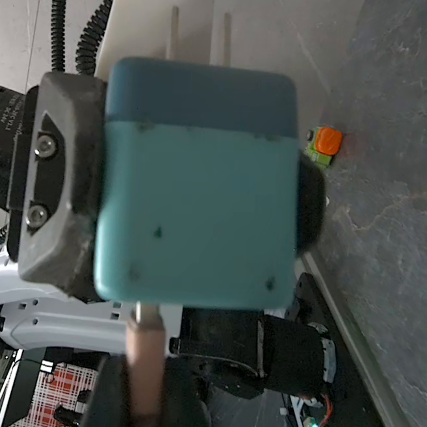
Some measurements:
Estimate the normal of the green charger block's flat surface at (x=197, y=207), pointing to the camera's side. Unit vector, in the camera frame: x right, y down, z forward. [0.22, 0.12, -0.97]
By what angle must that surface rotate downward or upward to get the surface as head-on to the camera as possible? Turn it up by 6 deg
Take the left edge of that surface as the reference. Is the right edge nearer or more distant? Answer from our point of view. More distant
